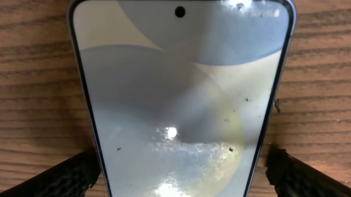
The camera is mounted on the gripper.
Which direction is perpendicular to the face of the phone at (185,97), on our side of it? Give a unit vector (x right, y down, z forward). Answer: (-0.02, 0.44, -0.90)
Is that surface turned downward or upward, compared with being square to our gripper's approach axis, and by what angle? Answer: 0°
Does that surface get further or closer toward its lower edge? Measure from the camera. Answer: further
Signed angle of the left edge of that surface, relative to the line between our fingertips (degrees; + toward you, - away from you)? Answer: -1
